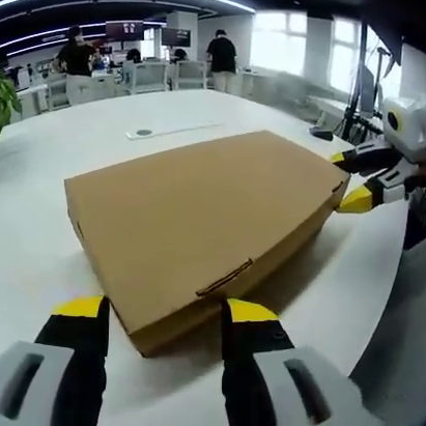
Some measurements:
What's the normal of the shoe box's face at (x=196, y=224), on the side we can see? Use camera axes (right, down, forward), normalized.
x=0.11, y=-0.75, z=-0.65

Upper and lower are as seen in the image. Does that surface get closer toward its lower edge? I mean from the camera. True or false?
true

